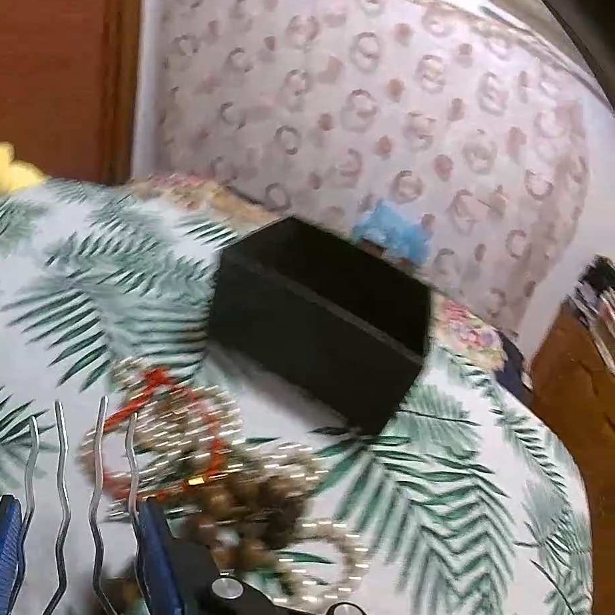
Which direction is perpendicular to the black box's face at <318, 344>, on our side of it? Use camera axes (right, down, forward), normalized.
[-0.32, 0.36, -0.88]
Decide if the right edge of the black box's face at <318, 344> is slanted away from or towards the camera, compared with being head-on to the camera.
Towards
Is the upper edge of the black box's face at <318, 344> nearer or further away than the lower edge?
Nearer
